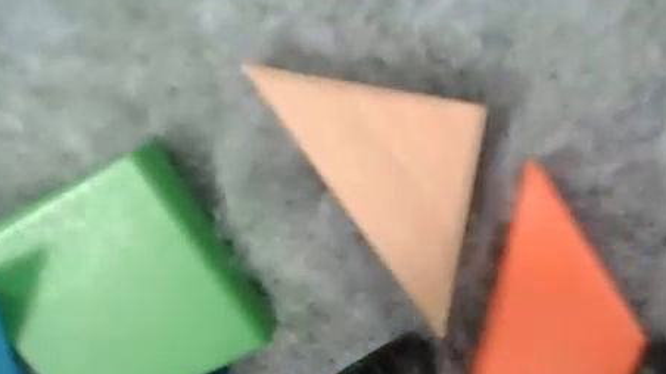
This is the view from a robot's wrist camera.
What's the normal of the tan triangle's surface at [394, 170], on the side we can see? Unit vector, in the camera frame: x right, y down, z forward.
[-0.18, 0.38, -0.91]
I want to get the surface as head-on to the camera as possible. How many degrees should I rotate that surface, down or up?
Turn it 21° up
